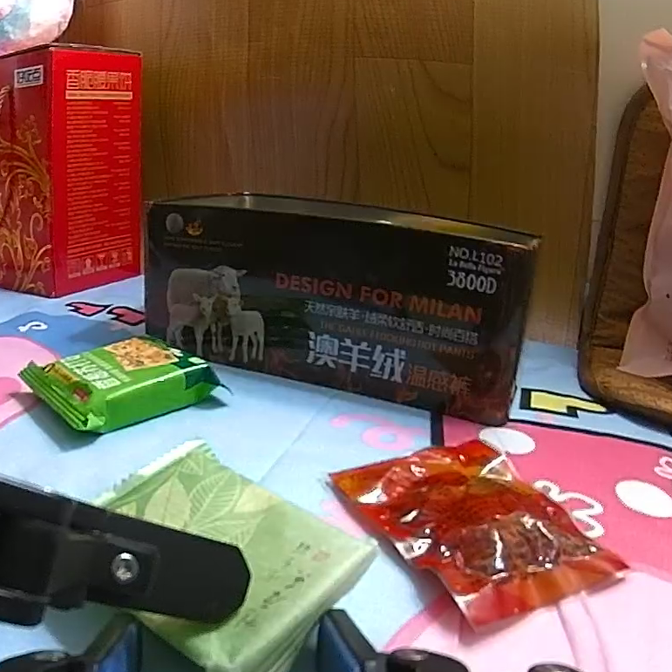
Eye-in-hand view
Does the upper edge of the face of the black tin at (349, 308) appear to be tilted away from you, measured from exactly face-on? Nope
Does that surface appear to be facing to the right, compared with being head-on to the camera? Nope
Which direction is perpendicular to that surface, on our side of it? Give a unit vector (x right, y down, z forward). [-0.34, 0.23, -0.91]
